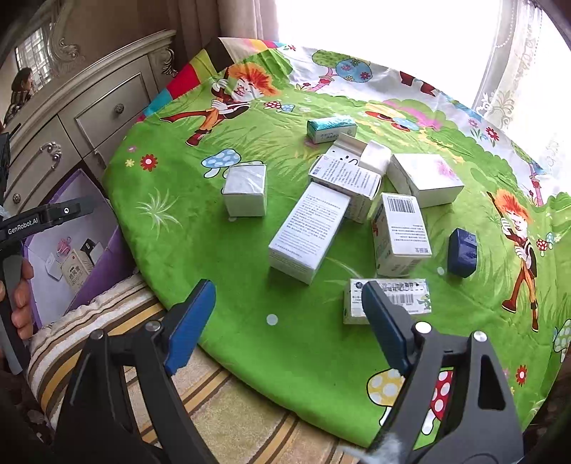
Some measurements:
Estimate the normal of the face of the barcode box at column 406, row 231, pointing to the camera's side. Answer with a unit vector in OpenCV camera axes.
x=-0.04, y=-0.54, z=-0.84

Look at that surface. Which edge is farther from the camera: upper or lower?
The upper edge.

